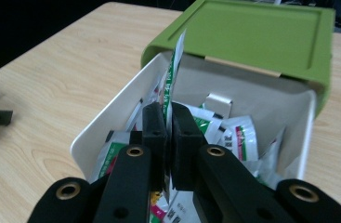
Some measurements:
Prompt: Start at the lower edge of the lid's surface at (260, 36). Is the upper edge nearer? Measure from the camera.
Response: no

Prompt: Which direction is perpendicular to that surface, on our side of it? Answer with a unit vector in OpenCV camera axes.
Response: x=-0.02, y=-0.68, z=-0.73

